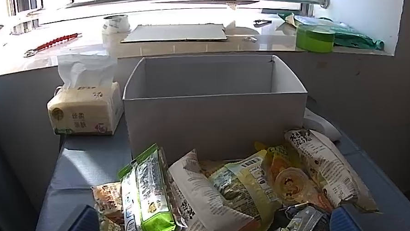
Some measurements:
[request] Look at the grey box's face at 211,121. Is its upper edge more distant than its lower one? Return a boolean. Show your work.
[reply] Normal (right, down, forward): x=0.09, y=0.47, z=-0.88
Result: False
